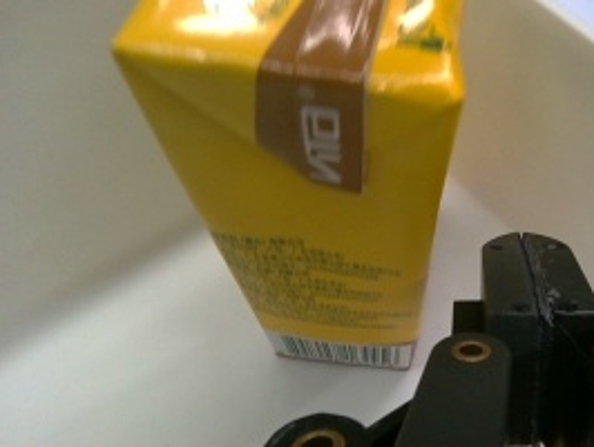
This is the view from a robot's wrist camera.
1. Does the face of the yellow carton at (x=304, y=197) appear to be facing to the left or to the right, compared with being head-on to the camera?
left
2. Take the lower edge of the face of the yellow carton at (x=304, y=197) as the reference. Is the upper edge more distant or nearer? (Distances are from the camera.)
nearer
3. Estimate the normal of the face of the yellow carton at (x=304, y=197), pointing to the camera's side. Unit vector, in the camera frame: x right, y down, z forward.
[-0.24, 0.82, -0.52]
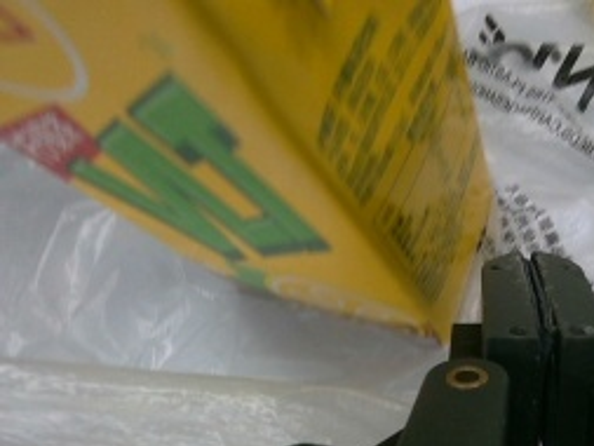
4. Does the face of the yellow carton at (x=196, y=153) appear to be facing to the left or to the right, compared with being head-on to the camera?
left
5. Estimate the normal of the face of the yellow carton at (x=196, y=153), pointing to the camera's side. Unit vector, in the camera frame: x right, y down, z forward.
[-0.41, 0.85, -0.34]
